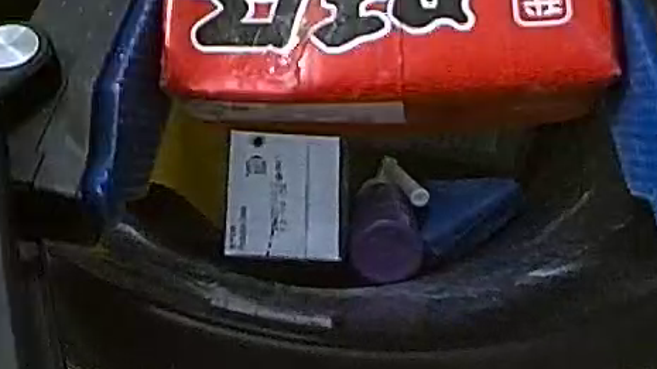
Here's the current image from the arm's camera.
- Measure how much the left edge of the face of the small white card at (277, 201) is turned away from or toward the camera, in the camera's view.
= 4 deg away
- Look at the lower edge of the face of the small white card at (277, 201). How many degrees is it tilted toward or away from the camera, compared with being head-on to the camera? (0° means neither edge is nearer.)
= 5 deg toward
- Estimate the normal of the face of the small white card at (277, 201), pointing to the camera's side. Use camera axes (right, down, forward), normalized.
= (-0.02, -0.11, -0.99)
